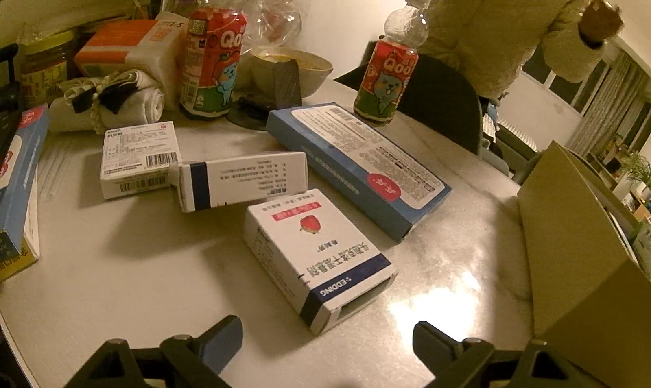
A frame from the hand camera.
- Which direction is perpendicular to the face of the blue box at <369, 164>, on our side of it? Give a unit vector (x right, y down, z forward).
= [0.33, -0.73, -0.60]
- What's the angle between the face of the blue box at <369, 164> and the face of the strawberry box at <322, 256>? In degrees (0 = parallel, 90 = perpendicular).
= 2°
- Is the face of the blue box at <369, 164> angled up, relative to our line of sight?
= Yes
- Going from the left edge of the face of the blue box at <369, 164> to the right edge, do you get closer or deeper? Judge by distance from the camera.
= Deeper
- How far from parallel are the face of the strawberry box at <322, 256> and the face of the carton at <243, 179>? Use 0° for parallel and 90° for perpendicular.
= 58°
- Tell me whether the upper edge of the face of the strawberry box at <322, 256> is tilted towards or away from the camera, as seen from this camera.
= Away
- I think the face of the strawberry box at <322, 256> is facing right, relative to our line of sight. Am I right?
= Yes
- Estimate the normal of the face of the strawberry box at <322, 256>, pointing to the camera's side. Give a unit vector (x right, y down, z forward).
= [0.29, -0.75, -0.59]
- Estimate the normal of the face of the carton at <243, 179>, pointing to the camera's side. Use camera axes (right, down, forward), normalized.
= [0.57, 0.16, -0.81]
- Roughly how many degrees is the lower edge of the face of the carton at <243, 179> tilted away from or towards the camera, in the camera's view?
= 6° away
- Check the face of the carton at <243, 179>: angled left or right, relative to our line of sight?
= Right
